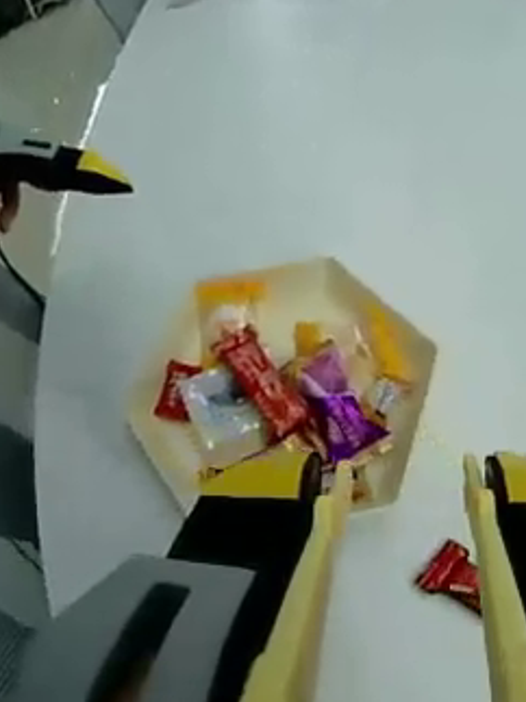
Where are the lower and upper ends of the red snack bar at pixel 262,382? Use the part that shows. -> 298,427 and 228,335
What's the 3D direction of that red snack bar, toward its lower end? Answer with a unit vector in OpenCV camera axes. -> [0.54, 0.70, -0.47]
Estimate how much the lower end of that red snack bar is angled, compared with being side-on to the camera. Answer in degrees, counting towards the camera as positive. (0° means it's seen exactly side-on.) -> 26
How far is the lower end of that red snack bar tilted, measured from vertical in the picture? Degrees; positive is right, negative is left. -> 37
